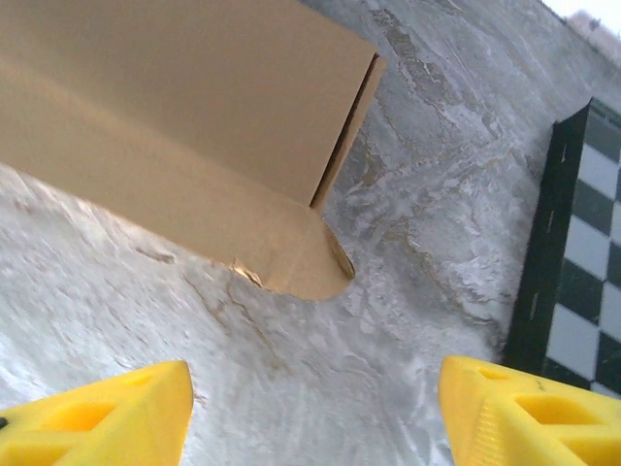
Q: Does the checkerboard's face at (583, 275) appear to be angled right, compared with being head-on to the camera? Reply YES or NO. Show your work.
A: Normal (right, down, forward): (0.27, -0.30, -0.91)
Result: YES
